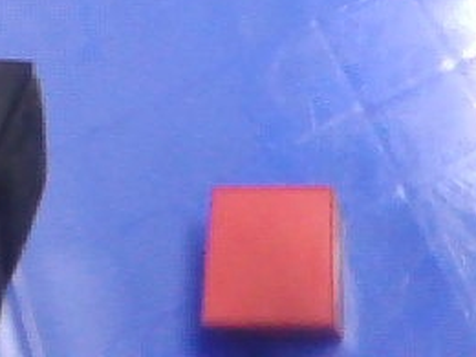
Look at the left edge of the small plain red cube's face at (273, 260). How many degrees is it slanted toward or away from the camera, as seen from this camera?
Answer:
away by 7°
